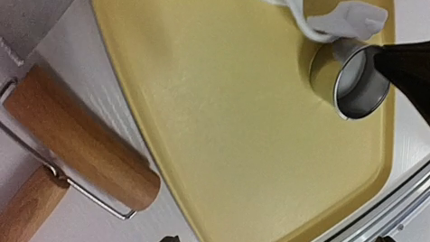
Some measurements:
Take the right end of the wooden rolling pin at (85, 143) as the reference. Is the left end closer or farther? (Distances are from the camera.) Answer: closer
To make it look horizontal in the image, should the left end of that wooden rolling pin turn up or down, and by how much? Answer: turn it down by 40 deg
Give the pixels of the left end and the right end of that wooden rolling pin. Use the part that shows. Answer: (19, 83) and (156, 196)
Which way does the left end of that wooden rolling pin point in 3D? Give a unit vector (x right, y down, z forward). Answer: x=-0.60, y=-0.61, z=-0.52
